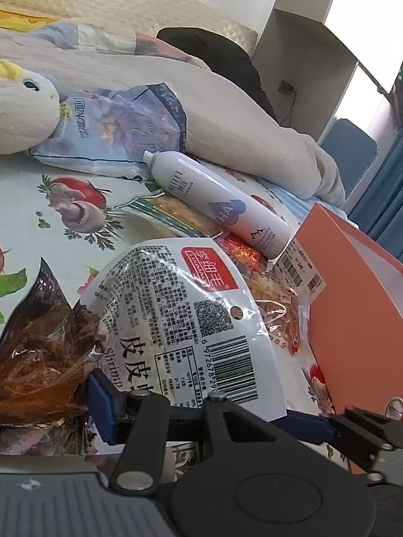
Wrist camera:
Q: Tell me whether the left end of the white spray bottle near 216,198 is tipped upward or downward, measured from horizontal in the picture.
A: upward
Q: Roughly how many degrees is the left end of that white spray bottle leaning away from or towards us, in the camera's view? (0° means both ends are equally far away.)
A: 5 deg towards us
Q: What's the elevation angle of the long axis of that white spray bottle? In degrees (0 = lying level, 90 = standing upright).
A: 1 deg
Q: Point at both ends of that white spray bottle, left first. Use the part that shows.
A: 144,154 and 284,248
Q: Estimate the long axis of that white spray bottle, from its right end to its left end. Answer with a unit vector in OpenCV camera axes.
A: x=-0.83, y=-0.55, z=-0.14
